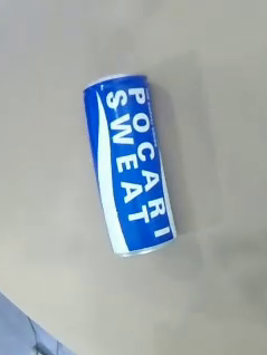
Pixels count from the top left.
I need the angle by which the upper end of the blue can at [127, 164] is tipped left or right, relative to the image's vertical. Left by 12 degrees.
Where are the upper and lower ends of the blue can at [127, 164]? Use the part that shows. [112, 76] and [148, 252]
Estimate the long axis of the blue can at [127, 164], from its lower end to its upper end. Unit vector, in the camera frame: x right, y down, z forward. x=-0.23, y=-0.97, z=-0.02
